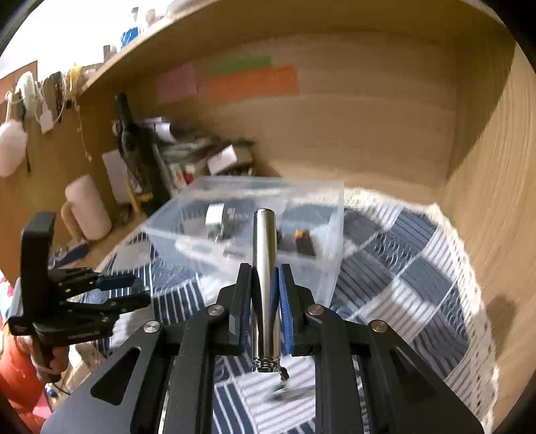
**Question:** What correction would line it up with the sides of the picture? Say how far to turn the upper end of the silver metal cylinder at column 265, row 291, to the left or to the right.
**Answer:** 0 degrees.

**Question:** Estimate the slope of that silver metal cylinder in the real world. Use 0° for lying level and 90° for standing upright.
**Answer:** 21 degrees.

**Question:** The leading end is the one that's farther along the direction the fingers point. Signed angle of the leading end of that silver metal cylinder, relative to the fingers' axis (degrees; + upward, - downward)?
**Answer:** 43

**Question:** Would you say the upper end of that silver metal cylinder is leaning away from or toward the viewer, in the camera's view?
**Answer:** Away.

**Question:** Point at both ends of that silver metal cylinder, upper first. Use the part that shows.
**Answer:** column 265, row 208 and column 265, row 372

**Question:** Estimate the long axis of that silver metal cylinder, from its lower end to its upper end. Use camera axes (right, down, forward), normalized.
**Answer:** (-0.01, -0.83, 0.55)

